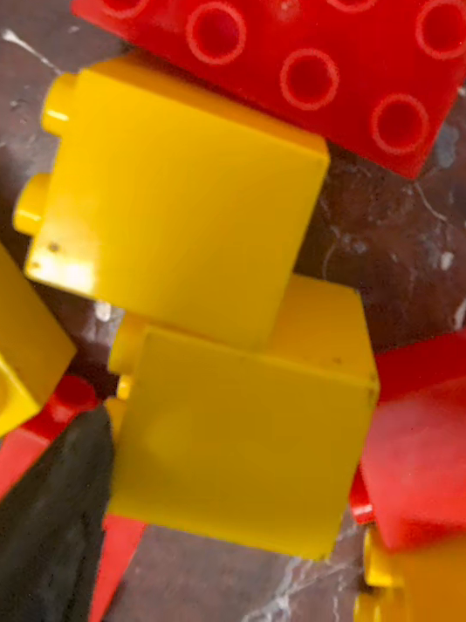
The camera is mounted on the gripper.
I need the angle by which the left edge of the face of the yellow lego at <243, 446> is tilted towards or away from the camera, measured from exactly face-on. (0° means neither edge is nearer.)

4 degrees away from the camera

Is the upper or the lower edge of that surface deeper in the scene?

The lower edge

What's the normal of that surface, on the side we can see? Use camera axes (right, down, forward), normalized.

[-0.07, 0.44, -0.89]

